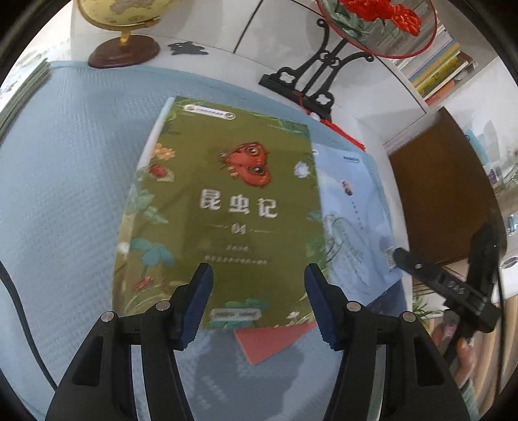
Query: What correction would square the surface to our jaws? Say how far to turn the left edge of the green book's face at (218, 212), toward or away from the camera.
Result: Turn it 19° away from the camera.
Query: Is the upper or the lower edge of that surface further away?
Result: Upper.
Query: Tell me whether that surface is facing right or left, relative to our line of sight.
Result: Right.
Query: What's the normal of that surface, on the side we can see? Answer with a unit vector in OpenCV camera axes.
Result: (0.35, -0.36, -0.87)
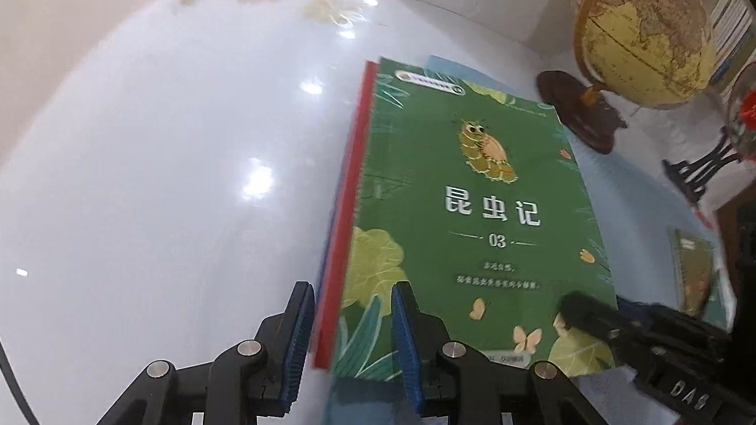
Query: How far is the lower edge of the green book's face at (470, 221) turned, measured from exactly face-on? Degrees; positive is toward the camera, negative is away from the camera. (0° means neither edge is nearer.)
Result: 31
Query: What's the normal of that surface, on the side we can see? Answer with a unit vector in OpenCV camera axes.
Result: (0.12, -0.50, -0.86)
